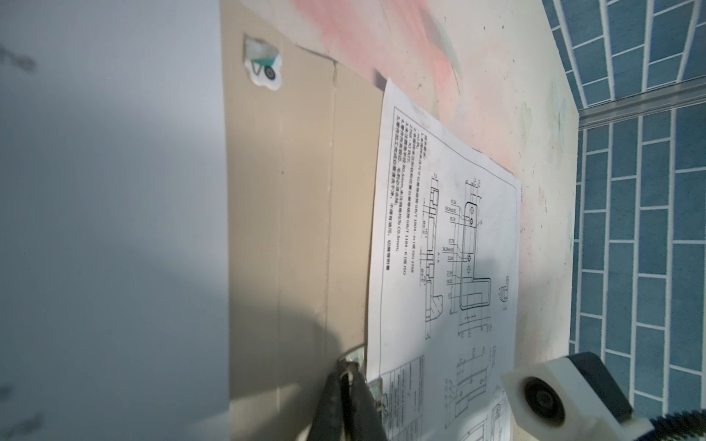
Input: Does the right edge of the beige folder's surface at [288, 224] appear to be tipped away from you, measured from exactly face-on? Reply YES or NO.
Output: YES
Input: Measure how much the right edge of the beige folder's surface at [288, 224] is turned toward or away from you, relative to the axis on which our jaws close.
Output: away from me by 40 degrees
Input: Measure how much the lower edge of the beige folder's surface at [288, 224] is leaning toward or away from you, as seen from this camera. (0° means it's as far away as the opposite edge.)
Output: toward me by 2 degrees
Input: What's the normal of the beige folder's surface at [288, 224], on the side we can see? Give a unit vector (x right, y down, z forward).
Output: x=0.68, y=-0.04, z=-0.73
